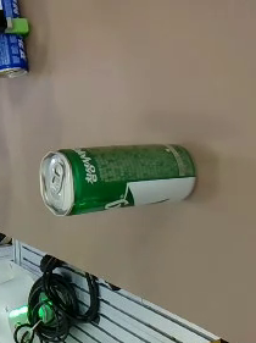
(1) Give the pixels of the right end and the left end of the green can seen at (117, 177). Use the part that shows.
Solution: (195, 172) and (40, 186)
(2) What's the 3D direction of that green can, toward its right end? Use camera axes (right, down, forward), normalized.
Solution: x=0.83, y=-0.08, z=0.56
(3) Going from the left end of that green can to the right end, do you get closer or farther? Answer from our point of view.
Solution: farther
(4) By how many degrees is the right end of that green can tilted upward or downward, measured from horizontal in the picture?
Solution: 5° upward
